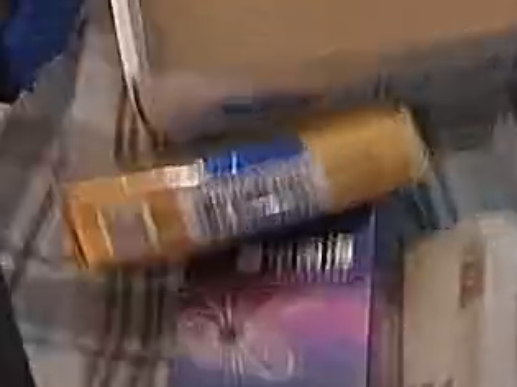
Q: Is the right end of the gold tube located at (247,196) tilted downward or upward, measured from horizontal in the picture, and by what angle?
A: 17° upward
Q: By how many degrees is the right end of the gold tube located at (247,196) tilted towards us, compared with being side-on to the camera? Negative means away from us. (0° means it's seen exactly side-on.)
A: -10
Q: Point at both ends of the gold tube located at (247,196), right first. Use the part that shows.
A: (422,135) and (68,241)
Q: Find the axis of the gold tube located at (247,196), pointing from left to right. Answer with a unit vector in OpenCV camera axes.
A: [0.92, -0.34, 0.18]
